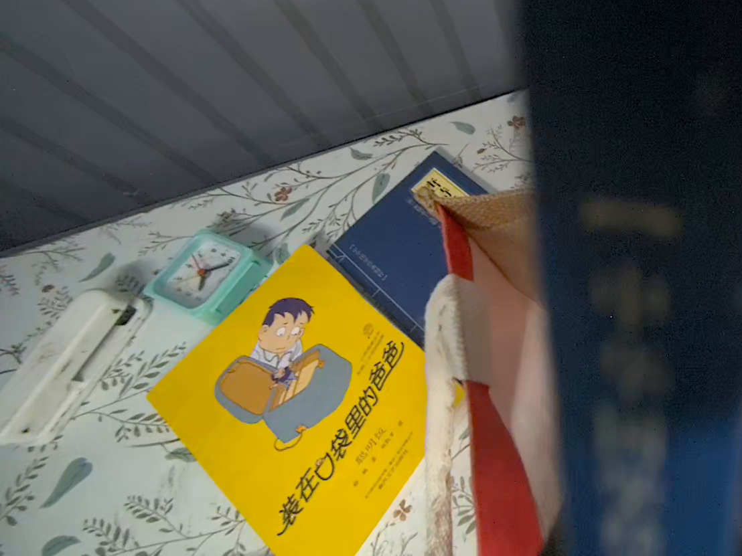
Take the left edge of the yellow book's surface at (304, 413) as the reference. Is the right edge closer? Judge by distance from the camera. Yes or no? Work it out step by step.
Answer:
Normal (right, down, forward): (-0.45, -0.30, -0.84)
Result: yes
